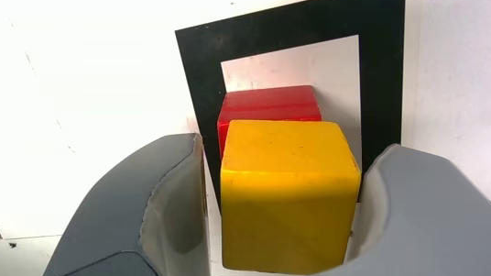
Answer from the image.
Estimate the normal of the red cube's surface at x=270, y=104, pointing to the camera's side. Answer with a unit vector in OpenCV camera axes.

(-0.07, -0.90, -0.43)

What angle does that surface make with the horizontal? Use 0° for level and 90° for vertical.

89 degrees

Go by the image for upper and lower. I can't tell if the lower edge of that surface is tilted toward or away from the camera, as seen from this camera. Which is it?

Toward

